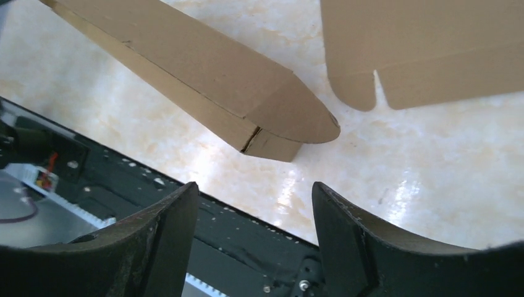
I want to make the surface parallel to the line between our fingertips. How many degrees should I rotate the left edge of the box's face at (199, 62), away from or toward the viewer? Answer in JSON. {"turn": "away", "degrees": 5}
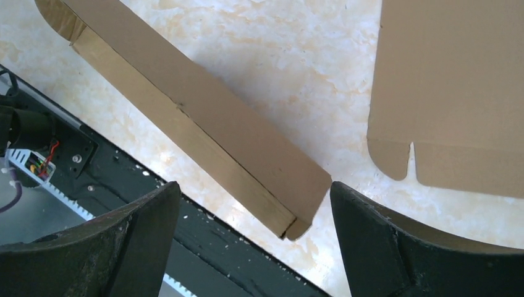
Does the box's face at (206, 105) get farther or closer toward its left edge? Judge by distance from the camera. closer
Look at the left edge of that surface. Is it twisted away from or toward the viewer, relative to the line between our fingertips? toward
